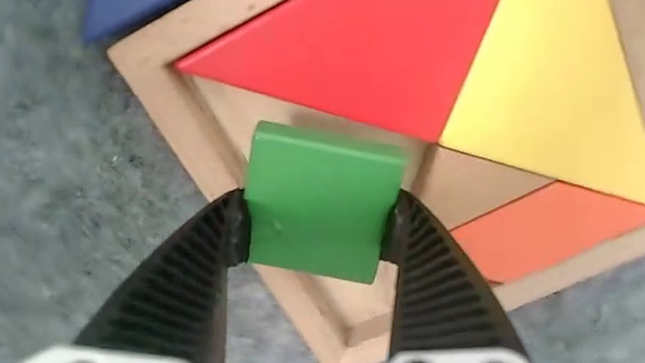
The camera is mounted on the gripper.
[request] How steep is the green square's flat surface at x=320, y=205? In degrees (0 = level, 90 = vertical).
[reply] 7°
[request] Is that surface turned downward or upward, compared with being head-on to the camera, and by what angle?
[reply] 30° down
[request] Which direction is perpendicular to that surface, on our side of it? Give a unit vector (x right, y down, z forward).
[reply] x=-0.05, y=0.46, z=-0.88
